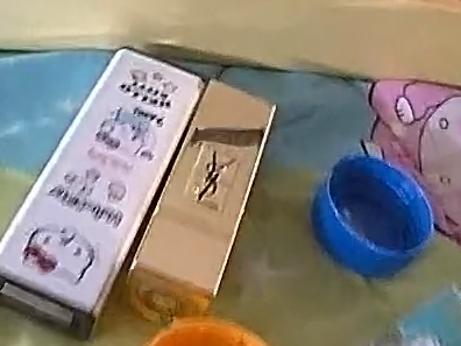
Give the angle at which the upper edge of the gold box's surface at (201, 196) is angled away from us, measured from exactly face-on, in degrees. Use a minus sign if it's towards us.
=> 39
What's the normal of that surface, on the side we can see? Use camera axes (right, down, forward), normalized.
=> [0.23, -0.64, -0.73]
